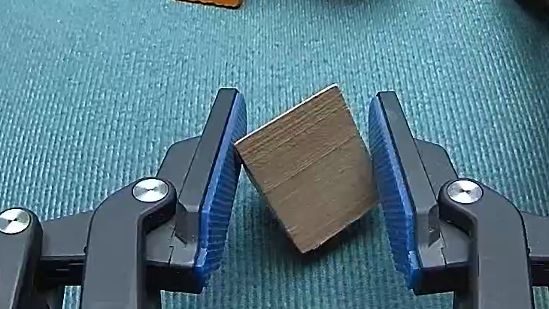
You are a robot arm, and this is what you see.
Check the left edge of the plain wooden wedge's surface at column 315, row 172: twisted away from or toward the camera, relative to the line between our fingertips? toward the camera
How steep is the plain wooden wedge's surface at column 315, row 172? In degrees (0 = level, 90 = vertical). 41 degrees
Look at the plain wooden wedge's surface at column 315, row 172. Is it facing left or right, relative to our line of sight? right
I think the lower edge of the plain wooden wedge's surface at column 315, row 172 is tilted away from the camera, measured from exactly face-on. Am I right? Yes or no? yes
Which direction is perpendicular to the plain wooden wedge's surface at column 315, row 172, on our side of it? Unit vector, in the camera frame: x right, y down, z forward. [0.26, 0.28, -0.92]
